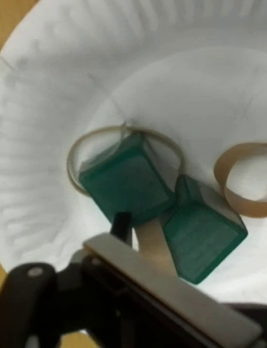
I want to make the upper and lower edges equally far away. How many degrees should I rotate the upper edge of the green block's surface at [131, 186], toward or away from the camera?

Turn it 21 degrees away from the camera

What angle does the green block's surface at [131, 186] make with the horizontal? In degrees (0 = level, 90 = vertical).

8 degrees

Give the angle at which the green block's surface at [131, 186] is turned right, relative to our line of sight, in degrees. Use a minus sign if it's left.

-4

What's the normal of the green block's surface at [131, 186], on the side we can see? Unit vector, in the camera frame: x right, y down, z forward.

[-0.07, 0.32, -0.94]

